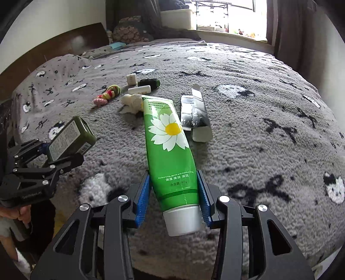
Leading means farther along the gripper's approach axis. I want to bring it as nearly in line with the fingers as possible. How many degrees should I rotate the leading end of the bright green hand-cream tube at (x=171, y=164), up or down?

Turn it 36° down

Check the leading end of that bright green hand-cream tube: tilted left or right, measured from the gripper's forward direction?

Left

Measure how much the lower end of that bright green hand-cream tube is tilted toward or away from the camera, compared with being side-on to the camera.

41° toward the camera

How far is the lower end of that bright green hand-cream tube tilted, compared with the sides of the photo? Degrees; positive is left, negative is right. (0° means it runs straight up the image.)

-12

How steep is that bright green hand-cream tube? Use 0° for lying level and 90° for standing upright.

3°

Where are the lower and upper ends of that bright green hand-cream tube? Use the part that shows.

(x=186, y=234) and (x=156, y=93)

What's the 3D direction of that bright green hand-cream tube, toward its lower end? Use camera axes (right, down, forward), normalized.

x=0.18, y=0.75, z=-0.63

